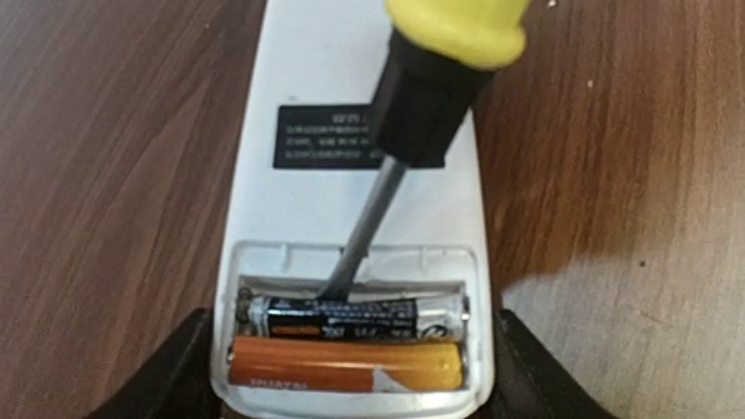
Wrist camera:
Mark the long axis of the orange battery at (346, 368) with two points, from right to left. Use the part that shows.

(462, 367) and (231, 359)

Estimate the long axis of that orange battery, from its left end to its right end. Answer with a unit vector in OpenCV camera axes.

[1.00, 0.04, 0.08]

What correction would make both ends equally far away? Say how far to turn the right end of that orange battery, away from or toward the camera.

turn it toward the camera by 2 degrees

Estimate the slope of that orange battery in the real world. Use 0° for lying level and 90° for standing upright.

24 degrees

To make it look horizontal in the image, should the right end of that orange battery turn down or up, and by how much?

turn it up by 2 degrees

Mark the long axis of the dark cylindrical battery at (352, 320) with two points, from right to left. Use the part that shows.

(467, 317) and (238, 315)

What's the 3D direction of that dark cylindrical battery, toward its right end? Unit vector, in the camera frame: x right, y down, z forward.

[1.00, 0.00, 0.01]

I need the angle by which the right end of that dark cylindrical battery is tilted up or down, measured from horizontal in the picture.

0 degrees

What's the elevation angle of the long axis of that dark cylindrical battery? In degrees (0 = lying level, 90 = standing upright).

20 degrees

